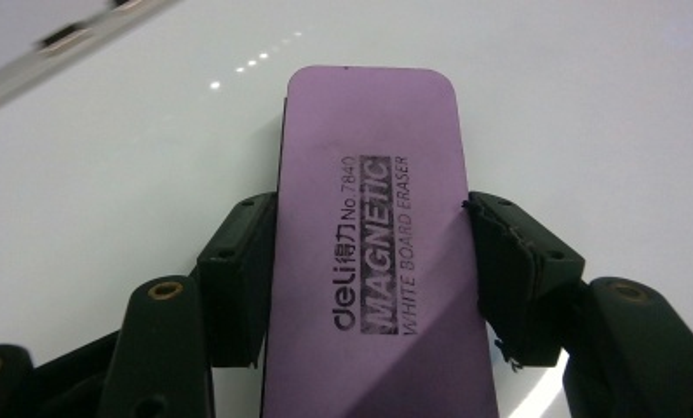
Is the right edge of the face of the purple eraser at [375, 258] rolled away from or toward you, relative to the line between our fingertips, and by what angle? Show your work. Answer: Normal (right, down, forward): x=0.05, y=-0.37, z=-0.93
Line between the fingertips: x=1.00, y=0.00, z=0.03
Result: 2° away from me
